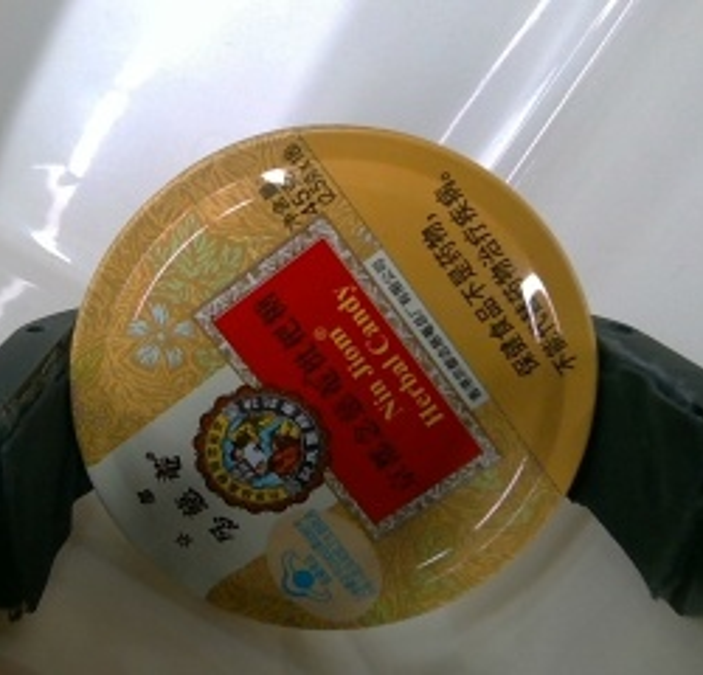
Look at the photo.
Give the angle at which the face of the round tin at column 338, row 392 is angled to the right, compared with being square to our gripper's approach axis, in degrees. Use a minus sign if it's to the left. -2
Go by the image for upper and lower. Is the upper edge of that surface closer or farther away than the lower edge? Closer.
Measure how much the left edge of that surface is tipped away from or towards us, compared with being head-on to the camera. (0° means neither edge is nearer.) 6° towards.
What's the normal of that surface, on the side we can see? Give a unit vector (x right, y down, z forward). (0.12, 0.22, -0.97)
